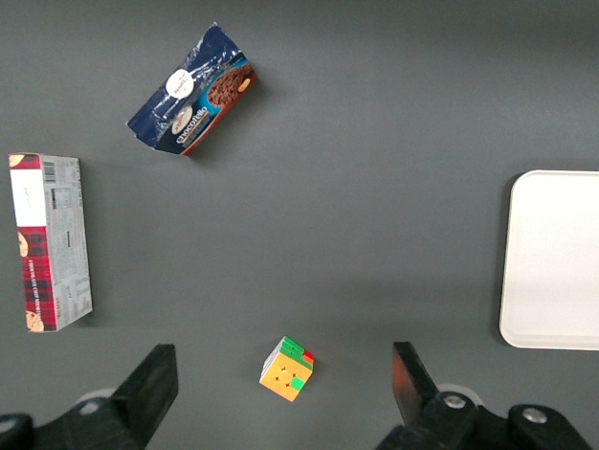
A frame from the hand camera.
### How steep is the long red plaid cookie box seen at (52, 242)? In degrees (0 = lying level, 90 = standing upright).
1 deg.

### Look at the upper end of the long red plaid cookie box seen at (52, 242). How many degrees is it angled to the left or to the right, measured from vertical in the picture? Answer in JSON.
{"direction": "left", "degrees": 7}

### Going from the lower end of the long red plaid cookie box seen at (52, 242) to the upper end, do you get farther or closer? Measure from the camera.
Closer.

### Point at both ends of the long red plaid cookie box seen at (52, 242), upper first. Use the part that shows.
(40, 153) and (63, 329)

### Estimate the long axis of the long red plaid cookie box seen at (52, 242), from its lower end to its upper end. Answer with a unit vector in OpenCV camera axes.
x=-0.03, y=-0.99, z=-0.14

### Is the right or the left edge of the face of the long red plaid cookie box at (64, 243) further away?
The right edge.

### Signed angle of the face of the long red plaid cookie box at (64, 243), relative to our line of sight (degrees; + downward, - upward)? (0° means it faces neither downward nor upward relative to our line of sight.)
-1

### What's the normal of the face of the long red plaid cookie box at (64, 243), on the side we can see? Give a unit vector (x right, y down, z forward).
x=1.00, y=-0.02, z=-0.01

